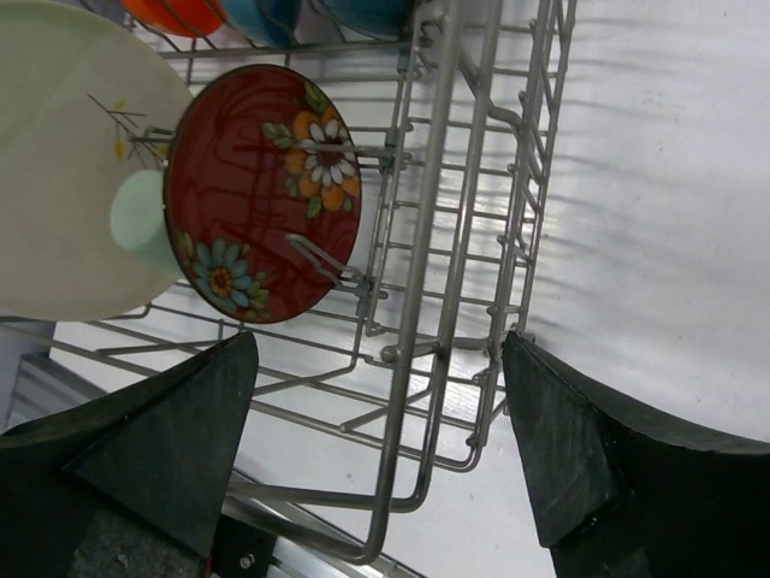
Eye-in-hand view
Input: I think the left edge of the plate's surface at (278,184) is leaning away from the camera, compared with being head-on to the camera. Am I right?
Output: no
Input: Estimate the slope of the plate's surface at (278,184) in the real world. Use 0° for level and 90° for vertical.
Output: 73 degrees
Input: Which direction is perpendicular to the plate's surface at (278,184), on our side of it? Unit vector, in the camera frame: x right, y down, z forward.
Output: (0.75, 0.14, -0.64)
